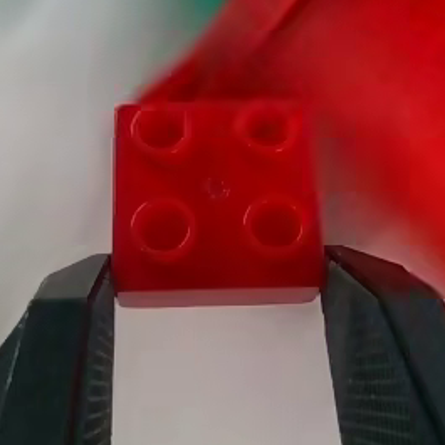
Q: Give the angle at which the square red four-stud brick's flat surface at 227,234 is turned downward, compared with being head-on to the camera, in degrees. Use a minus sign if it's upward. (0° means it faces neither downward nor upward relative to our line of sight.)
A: -18
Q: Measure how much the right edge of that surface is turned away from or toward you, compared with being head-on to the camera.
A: 1 degree away from me
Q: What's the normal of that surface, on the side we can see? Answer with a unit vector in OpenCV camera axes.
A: x=0.01, y=-0.32, z=-0.95
